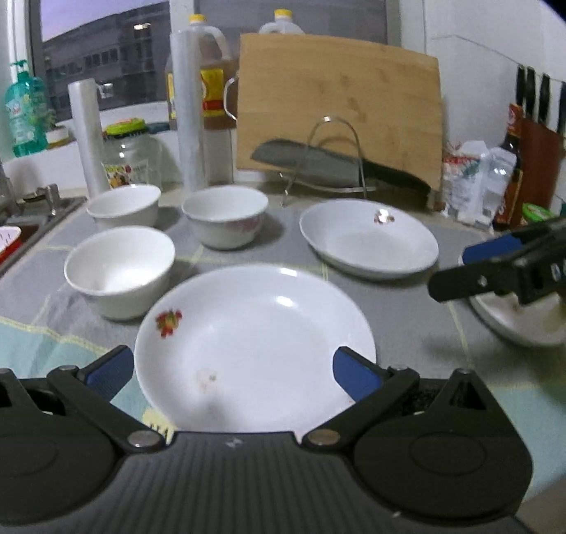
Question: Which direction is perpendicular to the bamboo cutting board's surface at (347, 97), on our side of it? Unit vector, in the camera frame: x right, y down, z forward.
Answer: [-0.04, 0.27, -0.96]

